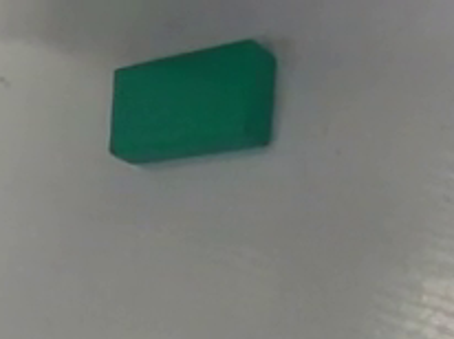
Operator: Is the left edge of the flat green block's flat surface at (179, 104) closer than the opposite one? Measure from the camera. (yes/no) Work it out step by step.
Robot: Normal (right, down, forward): x=-0.57, y=-0.26, z=-0.78
Result: No.
